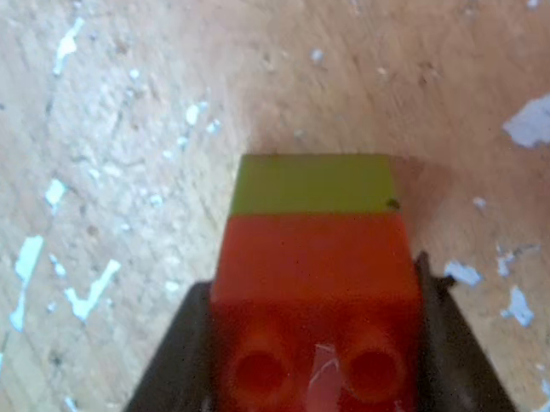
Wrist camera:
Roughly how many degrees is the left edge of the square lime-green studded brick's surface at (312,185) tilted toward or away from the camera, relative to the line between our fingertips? 0 deg
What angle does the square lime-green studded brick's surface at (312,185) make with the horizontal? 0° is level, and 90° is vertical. 90 deg
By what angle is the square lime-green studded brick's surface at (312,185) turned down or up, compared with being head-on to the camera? Up by 58 deg
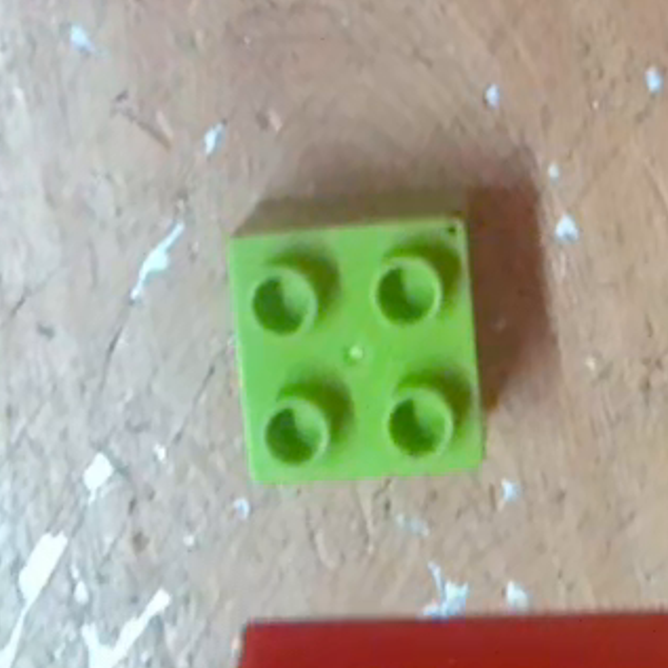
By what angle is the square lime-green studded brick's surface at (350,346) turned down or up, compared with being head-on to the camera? Down by 14 deg
